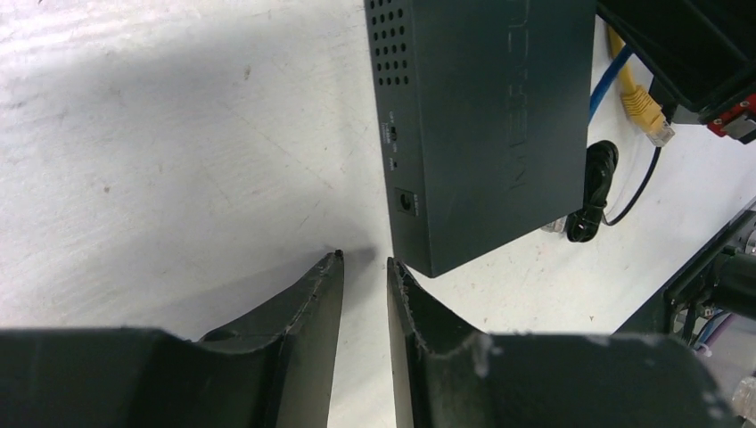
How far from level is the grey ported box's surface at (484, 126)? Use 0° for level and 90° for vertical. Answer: 1°
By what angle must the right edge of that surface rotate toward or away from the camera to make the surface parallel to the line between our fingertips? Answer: turn it 32° toward the camera
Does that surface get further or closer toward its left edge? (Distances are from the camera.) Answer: closer
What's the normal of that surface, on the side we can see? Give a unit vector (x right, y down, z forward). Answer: [0.52, 0.24, -0.82]
